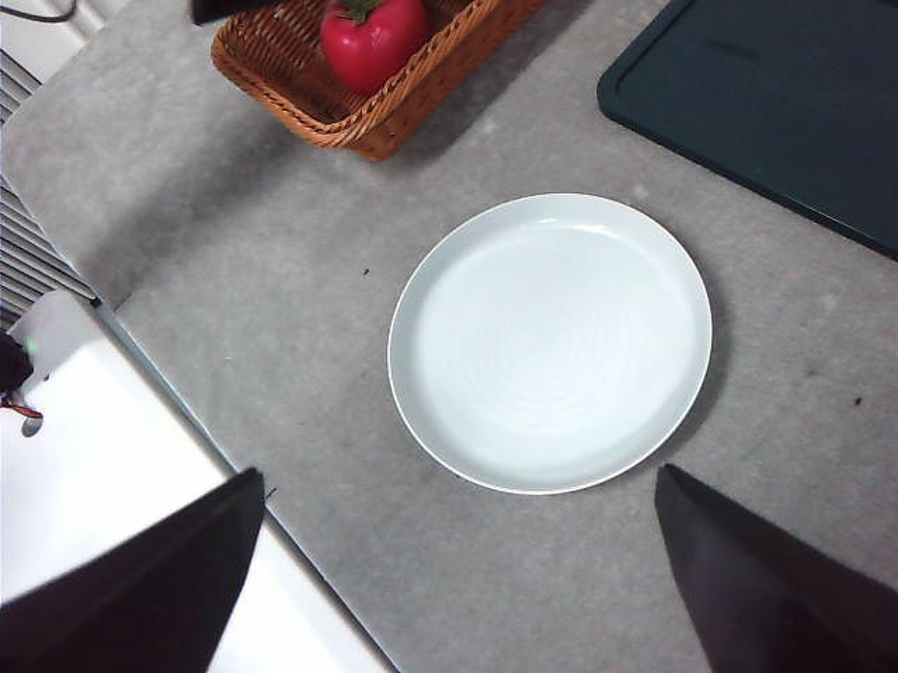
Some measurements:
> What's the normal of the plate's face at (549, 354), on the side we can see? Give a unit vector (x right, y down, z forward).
x=-0.33, y=-0.38, z=-0.86
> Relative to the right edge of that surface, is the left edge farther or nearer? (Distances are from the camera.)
farther
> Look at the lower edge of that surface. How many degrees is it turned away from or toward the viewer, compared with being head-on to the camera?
toward by 21°
